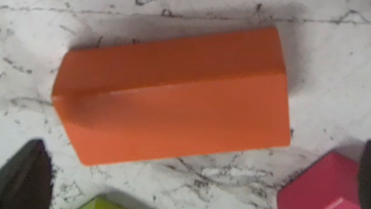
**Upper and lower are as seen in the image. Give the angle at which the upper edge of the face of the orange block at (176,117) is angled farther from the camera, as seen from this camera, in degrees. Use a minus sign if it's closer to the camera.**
-53

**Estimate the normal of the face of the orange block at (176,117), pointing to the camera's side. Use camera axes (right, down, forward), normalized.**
[-0.03, 0.79, -0.62]

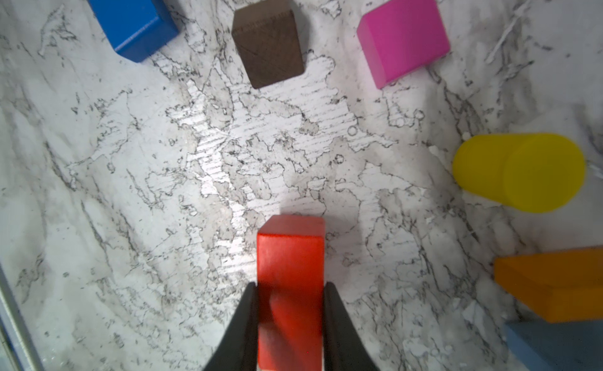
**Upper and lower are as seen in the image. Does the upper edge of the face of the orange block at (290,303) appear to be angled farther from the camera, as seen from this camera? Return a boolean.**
False

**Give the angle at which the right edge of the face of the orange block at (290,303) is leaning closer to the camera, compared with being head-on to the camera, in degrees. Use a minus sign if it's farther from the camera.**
7

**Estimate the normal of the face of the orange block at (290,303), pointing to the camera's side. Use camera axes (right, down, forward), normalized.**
[-0.05, 0.08, -1.00]

